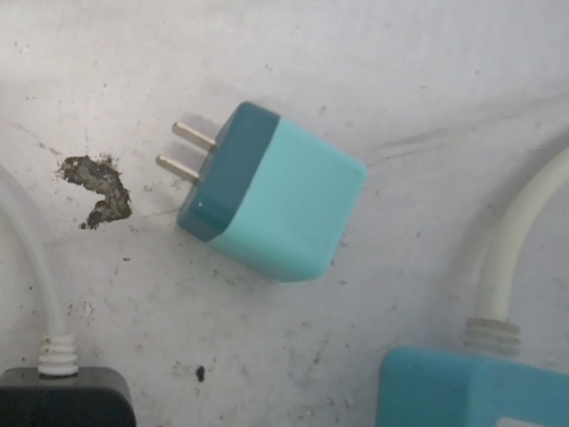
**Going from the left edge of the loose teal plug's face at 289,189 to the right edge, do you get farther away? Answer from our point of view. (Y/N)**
Y

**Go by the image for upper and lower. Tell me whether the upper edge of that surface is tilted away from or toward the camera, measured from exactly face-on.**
Away

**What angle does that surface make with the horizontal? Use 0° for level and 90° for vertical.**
2°

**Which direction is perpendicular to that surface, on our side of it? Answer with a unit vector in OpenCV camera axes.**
x=0.46, y=-0.21, z=-0.86

